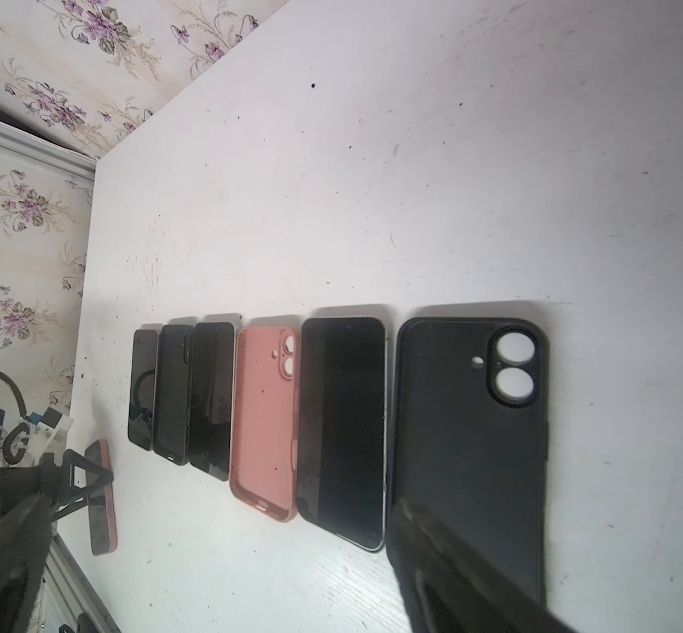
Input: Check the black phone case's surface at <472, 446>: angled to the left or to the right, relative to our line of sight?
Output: To the left.
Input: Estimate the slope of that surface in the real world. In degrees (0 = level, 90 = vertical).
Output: 1 degree.
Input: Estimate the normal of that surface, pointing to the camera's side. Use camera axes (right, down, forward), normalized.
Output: [-0.52, -0.11, -0.85]
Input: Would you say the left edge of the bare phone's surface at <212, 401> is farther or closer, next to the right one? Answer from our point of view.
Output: Farther.
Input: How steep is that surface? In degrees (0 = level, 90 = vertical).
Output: 1 degree.
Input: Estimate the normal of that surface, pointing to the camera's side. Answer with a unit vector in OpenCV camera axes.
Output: [-0.52, -0.09, -0.85]
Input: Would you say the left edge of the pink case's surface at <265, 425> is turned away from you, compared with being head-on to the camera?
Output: Yes.
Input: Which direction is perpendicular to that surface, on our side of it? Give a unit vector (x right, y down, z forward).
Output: [-0.49, -0.12, -0.86]
